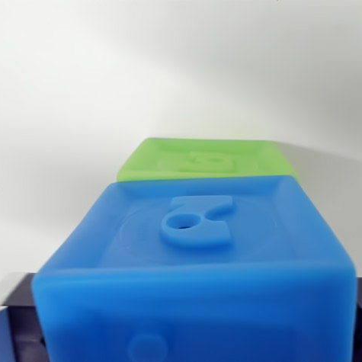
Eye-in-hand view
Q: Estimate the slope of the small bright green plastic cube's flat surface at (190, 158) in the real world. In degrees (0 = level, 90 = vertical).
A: 86°
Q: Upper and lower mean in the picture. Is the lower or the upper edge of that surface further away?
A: upper
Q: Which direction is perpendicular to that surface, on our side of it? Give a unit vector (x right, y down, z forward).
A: x=0.05, y=-0.94, z=-0.34
